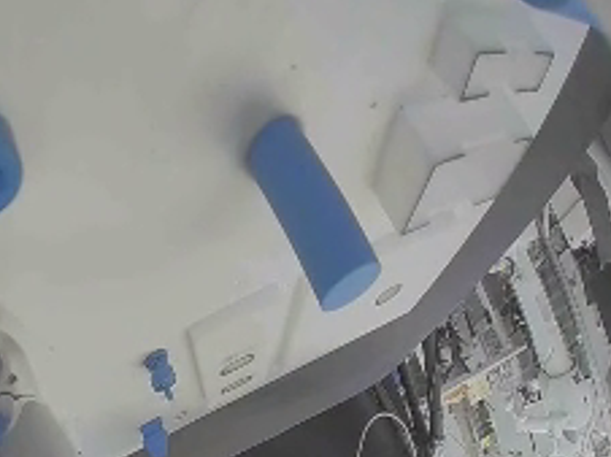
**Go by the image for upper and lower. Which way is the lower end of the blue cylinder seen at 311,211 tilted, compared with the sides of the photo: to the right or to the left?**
Right

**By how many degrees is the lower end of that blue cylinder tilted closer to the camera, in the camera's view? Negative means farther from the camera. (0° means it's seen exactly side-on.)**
26

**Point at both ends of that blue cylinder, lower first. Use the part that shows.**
353,300 and 261,126

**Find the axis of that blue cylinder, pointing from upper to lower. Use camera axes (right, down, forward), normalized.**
x=0.48, y=0.78, z=-0.41

